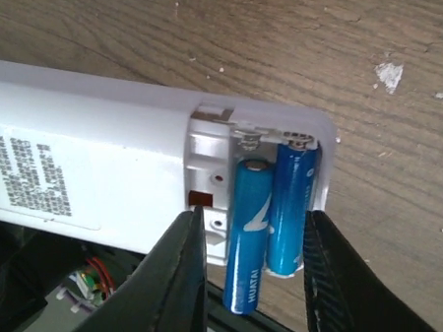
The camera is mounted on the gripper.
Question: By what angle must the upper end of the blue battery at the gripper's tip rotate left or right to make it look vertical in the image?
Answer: Turn it left by 7°.

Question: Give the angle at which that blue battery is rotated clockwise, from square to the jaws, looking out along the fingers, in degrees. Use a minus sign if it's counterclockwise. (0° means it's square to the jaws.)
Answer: 7

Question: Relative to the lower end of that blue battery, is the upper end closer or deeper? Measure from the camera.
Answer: Closer.

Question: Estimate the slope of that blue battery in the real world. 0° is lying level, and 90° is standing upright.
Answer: 8°.

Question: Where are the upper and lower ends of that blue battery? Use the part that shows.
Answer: <256, 159> and <238, 314>

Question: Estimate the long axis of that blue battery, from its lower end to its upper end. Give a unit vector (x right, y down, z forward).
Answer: x=0.08, y=-0.91, z=-0.41

